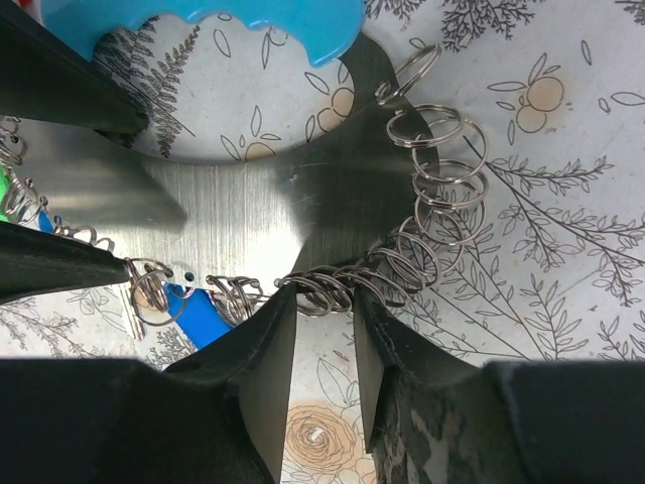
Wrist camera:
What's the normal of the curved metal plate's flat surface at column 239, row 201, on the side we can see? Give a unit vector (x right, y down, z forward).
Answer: [-0.24, 0.29, -0.93]
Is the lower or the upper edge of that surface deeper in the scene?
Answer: The lower edge
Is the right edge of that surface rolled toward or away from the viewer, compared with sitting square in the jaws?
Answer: Toward the viewer
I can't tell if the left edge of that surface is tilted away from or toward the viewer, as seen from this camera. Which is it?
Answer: Away from the viewer
